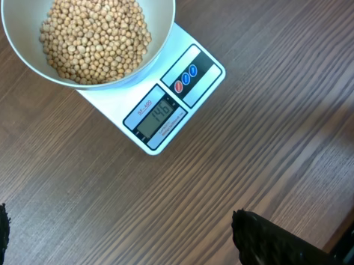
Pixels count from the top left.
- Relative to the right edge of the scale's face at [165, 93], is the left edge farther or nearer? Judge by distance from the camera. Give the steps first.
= Normal (right, down, forward): (0.29, -0.03, -0.96)
Result: nearer
